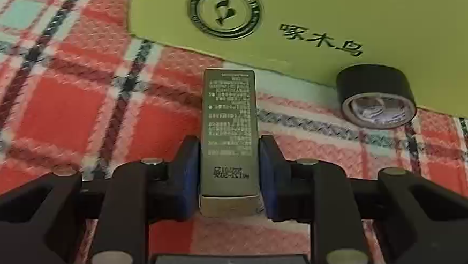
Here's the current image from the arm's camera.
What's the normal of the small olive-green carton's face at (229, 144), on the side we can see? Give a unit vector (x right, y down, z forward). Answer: (0.00, -0.58, -0.82)
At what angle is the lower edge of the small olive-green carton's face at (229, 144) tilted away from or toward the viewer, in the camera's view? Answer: toward the viewer by 33°
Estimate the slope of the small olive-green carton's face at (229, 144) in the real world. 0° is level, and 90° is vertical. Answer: 15°
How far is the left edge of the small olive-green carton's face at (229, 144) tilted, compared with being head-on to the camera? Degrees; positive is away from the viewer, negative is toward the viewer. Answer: 0
